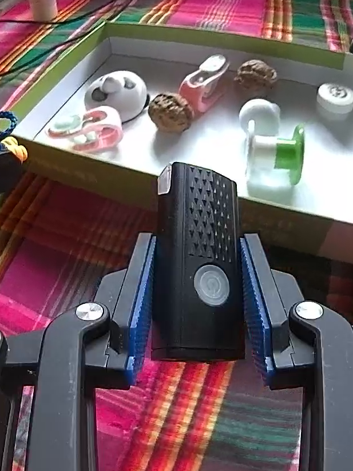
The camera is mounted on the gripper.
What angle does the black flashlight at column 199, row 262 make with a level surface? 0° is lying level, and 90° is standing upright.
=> 10°
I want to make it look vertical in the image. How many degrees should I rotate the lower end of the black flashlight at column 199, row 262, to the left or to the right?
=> turn it left by 2°
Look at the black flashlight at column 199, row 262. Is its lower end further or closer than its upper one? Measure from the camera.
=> closer
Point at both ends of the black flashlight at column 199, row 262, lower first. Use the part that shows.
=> column 202, row 362 and column 196, row 161
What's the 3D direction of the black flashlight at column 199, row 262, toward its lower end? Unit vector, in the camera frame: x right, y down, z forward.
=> x=0.00, y=0.94, z=-0.35
